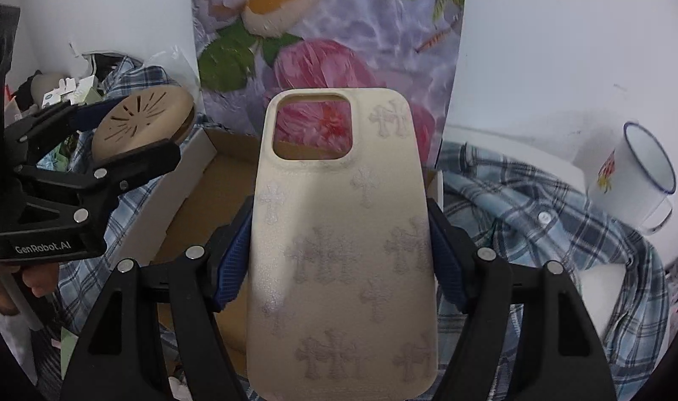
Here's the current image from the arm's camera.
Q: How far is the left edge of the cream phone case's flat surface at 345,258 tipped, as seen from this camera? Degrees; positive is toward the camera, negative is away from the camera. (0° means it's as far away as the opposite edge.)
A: 2
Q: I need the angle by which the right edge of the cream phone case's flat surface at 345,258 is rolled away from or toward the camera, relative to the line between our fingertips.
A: 0°
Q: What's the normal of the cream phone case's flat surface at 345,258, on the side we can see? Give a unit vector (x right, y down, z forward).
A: [0.01, -0.35, -0.94]
